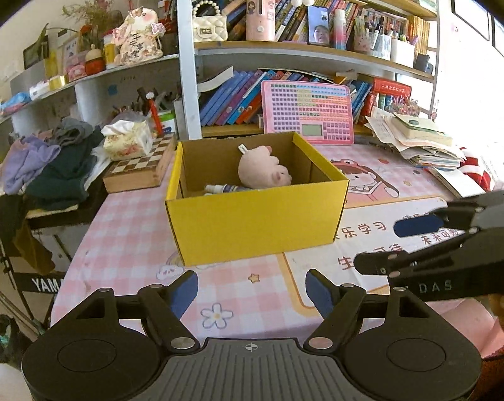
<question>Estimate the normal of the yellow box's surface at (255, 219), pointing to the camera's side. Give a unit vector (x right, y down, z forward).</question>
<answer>(0.19, 0.56, -0.81)</answer>
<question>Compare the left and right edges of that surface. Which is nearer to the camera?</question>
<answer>The left edge.</answer>
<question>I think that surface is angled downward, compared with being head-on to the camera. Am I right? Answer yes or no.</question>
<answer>Yes.</answer>
